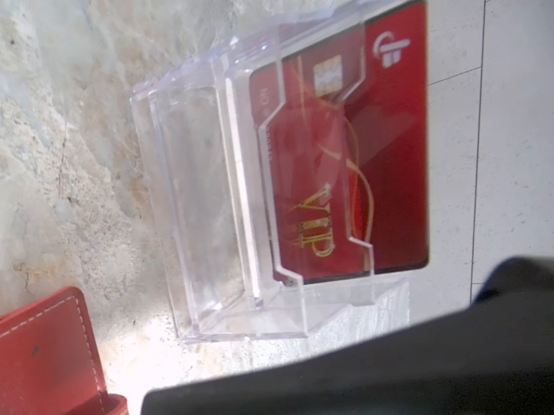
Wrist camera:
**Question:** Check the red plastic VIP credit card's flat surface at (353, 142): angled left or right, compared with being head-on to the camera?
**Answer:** right

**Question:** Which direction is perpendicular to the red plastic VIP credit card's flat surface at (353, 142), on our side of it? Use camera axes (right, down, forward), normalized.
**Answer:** (0.09, 0.14, -0.99)

